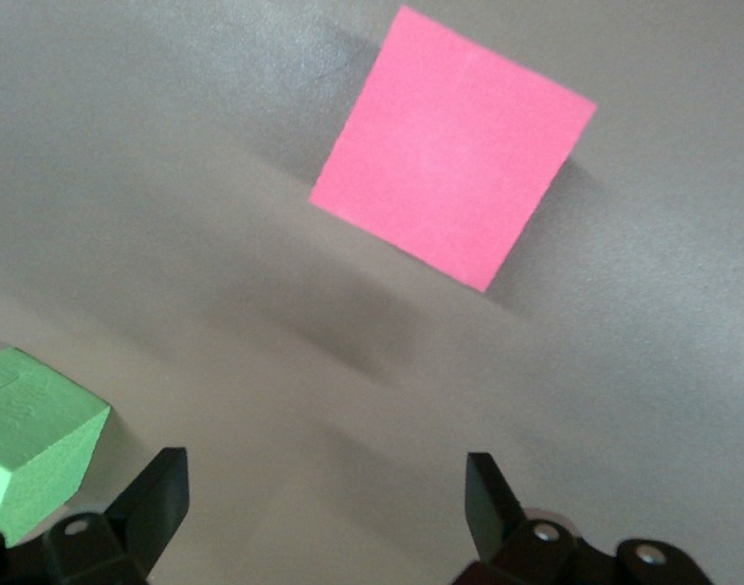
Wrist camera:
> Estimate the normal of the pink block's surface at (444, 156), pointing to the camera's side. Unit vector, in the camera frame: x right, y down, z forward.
[-0.10, 0.22, -0.97]
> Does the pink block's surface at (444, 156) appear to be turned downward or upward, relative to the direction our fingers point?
downward
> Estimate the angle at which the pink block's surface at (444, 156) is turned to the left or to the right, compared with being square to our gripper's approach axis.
8 deg to the left
